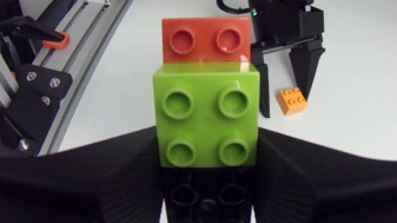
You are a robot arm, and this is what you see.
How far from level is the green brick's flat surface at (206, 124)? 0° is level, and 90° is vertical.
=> 54 deg.
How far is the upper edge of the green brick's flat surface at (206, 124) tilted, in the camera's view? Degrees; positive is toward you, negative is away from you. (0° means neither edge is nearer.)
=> 25
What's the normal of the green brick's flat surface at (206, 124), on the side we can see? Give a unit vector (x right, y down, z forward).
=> [-0.01, 0.38, -0.92]
